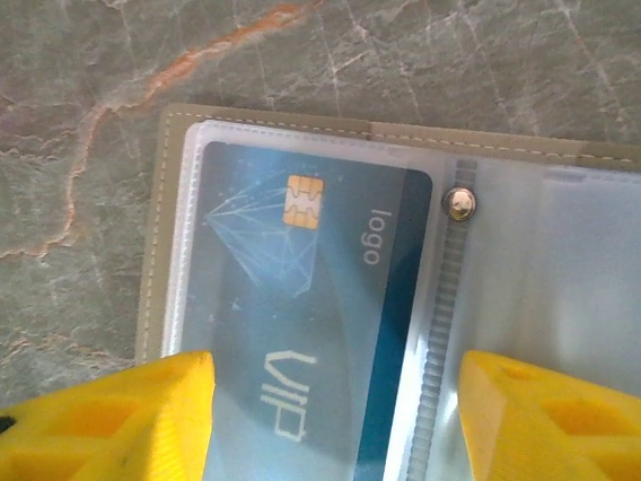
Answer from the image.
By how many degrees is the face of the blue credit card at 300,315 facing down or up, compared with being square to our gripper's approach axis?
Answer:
24° up.
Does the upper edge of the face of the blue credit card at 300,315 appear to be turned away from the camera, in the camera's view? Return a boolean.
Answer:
False
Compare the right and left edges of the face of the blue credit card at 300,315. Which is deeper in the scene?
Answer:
Left.
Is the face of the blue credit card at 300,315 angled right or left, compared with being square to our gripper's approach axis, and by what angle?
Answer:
24° left.
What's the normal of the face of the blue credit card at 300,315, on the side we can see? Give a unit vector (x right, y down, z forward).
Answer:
[-0.41, 0.10, -0.91]
